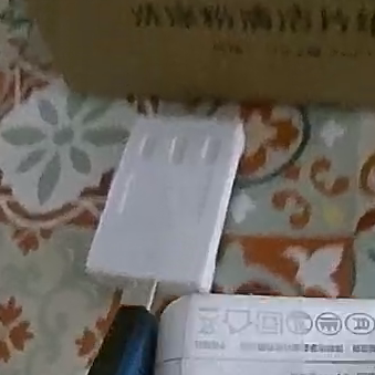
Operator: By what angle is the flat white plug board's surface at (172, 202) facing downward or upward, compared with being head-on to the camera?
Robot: Up by 33°.
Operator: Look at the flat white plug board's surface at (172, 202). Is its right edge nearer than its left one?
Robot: Yep.
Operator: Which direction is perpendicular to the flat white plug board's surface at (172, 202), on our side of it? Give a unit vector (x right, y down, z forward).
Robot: x=-0.22, y=-0.54, z=-0.81
